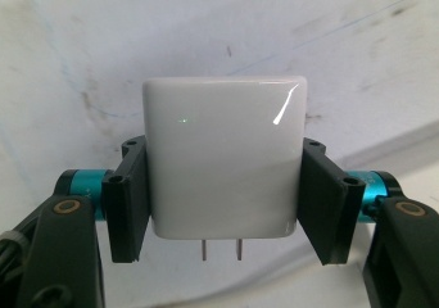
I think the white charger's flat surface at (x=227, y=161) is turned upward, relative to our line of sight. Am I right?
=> No
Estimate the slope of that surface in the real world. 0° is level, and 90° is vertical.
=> 5°
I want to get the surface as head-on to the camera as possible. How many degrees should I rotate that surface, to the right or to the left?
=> Turn it to the left by 5°
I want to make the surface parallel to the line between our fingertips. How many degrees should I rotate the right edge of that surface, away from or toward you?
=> Turn it away from me by 2°
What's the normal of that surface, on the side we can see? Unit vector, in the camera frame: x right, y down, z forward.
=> x=0.06, y=0.27, z=-0.96
